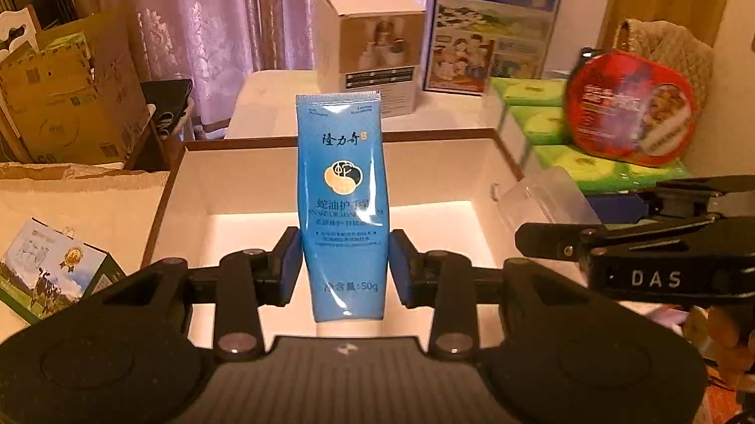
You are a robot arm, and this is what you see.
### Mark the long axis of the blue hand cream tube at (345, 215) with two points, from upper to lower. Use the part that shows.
(341, 92) and (349, 337)

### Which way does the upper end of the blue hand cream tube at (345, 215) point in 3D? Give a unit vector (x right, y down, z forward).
[-0.06, -0.96, 0.26]

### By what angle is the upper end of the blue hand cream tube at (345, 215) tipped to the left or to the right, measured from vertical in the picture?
2° to the left

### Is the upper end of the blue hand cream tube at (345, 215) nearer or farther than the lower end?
farther

